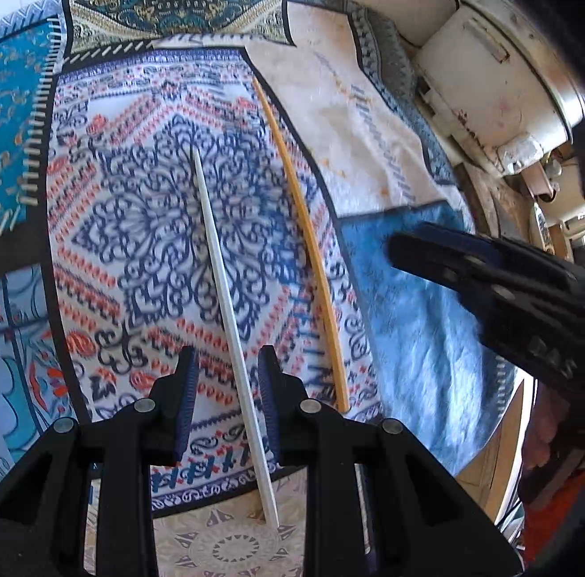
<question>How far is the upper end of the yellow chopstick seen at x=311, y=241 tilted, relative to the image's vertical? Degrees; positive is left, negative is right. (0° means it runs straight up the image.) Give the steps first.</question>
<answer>Ends: upper x=253, y=77; lower x=344, y=412
Result: 15</answer>
